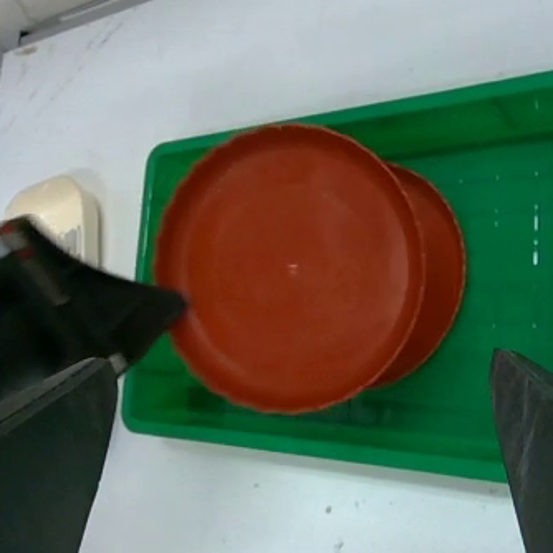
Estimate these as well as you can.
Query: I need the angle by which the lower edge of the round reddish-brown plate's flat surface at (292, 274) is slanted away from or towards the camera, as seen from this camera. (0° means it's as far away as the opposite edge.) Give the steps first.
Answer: Normal (right, down, forward): [-0.38, -0.03, -0.92]
Result: 2° towards.
